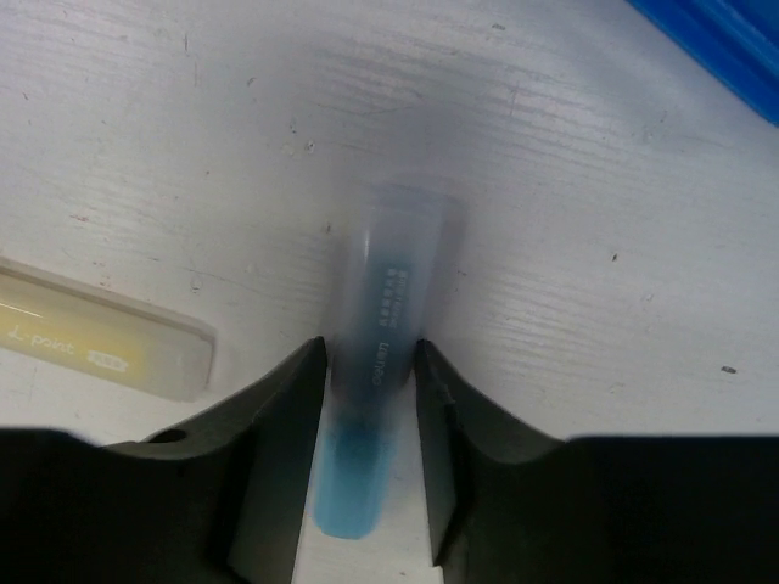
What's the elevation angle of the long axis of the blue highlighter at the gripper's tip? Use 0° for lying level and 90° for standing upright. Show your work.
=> Ends: lower (339, 537); upper (408, 187)
Axis, upper to lower (right, down, forward): x=-0.18, y=0.92, z=0.34
Up: x=-0.09, y=0.32, z=-0.94
Result: 0°
